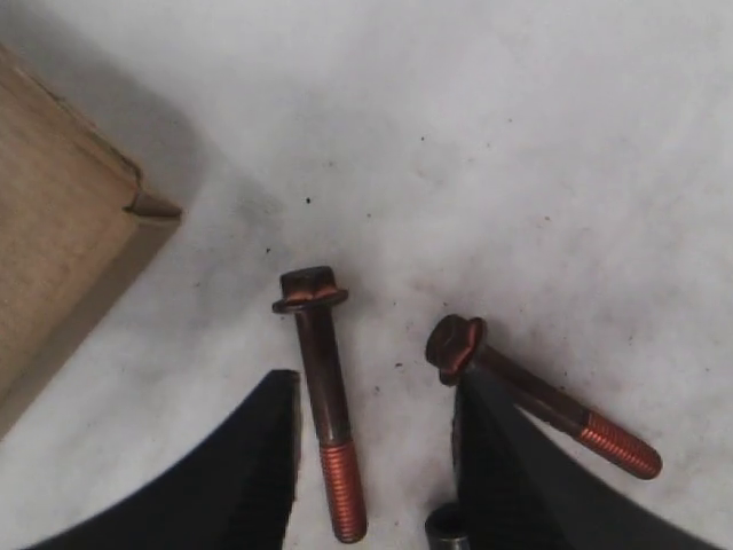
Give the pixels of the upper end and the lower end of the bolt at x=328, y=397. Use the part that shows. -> x=307, y=268 and x=351, y=543
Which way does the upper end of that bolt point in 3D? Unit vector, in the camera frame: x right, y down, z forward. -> (-0.15, -0.98, -0.15)
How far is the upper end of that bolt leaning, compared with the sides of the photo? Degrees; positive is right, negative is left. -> -9
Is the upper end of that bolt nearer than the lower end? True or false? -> True
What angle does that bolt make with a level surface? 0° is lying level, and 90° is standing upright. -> 5°
